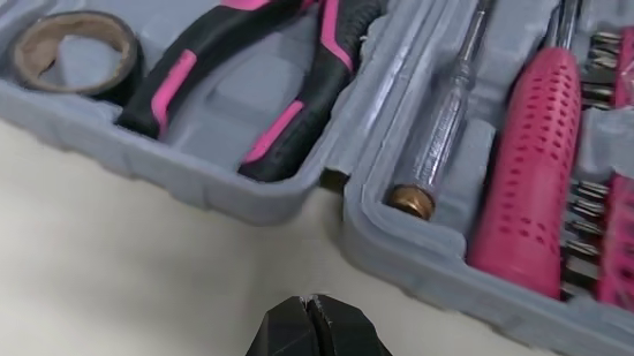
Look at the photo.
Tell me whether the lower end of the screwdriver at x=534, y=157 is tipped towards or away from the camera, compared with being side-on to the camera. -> towards
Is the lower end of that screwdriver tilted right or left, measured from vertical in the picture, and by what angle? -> left by 10°
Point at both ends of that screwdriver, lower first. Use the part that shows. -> x=510, y=291 and x=563, y=0
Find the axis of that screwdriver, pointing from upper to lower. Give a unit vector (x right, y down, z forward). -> [-0.33, 0.71, -0.63]
